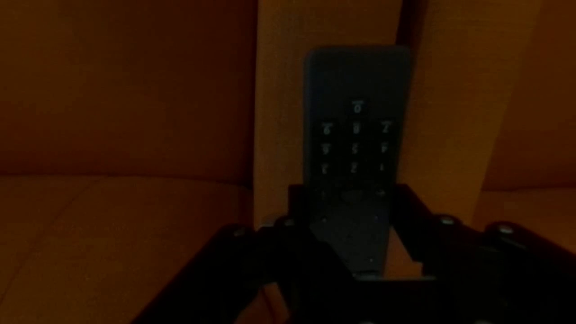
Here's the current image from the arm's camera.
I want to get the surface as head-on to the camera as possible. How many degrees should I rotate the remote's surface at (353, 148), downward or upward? turn it 20 degrees up
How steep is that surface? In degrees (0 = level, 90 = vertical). 4 degrees
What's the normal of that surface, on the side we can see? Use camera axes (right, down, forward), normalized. (0.04, 0.37, -0.93)
